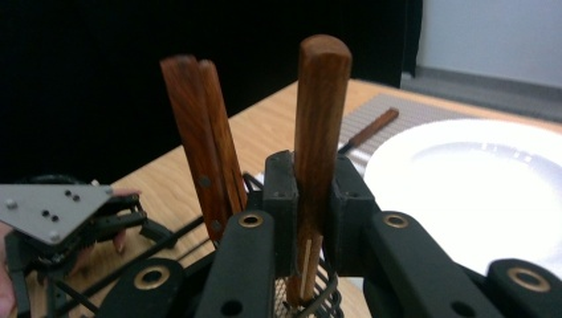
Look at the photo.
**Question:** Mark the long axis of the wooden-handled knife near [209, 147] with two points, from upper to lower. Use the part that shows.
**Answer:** [184, 54] and [233, 235]

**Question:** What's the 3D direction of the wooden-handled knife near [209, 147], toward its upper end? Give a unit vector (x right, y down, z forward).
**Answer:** [-0.19, -0.94, -0.27]

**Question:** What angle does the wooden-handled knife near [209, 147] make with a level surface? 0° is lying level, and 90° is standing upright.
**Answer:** 71 degrees

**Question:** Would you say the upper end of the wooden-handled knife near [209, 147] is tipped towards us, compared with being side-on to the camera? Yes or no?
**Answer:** Yes

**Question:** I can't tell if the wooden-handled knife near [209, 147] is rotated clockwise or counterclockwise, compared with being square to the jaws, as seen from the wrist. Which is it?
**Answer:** CCW

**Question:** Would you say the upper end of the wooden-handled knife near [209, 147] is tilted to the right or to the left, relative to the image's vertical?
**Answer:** Left

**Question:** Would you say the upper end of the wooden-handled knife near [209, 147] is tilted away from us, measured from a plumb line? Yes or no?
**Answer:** Yes

